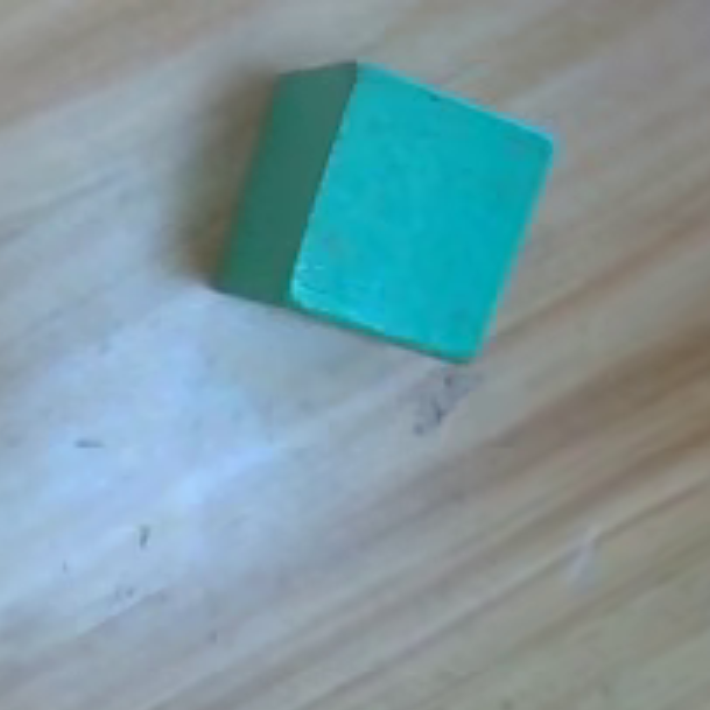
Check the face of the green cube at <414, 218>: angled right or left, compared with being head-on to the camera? Right
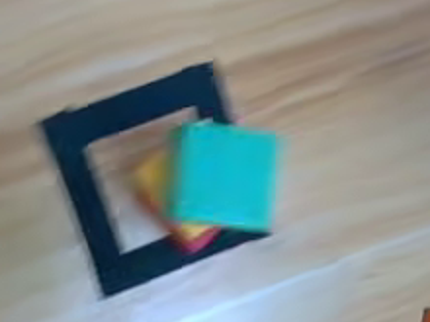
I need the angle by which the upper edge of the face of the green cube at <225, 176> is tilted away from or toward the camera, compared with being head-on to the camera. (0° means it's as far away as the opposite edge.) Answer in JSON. {"direction": "away", "degrees": 1}
